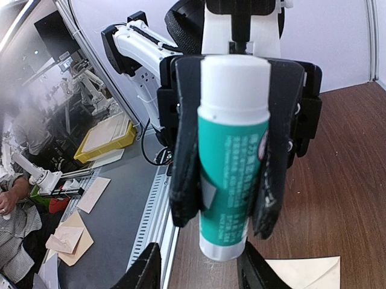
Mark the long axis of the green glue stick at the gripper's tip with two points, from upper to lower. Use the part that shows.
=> (233, 54) and (221, 261)
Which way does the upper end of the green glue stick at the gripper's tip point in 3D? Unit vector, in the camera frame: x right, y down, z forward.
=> (-0.03, -0.91, -0.41)
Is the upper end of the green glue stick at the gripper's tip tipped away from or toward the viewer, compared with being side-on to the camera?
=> Toward.
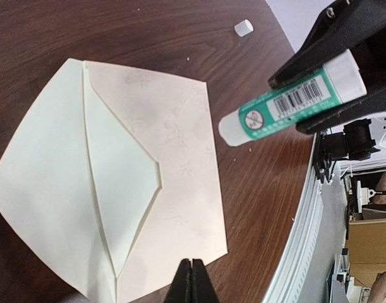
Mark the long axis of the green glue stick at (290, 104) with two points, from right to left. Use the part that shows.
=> (361, 73) and (220, 135)
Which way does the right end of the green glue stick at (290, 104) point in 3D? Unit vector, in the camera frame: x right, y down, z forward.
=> (0.64, -0.28, -0.72)
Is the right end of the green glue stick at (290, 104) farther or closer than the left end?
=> Closer.
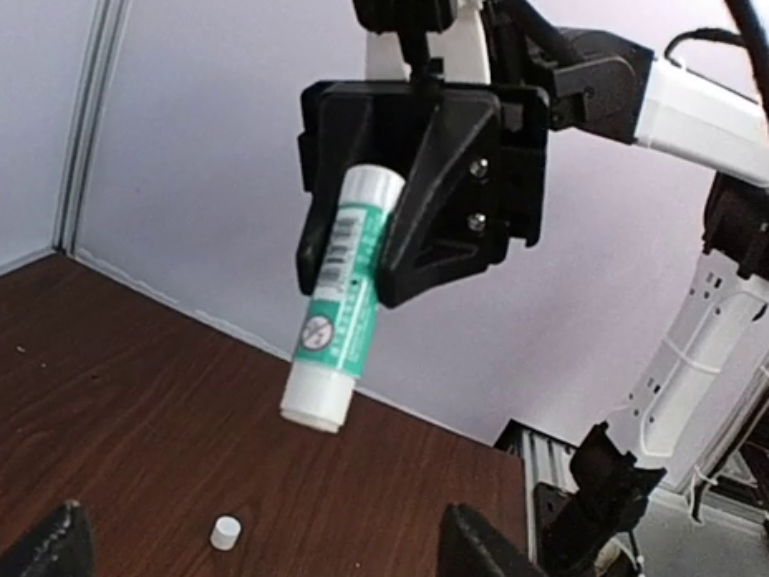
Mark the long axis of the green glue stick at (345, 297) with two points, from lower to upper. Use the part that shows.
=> (312, 428) and (374, 165)
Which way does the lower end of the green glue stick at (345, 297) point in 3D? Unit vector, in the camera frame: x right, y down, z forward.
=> (-0.20, 0.94, -0.28)
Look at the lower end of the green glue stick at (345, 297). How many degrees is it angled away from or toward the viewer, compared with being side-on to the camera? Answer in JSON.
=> {"direction": "toward", "degrees": 15}
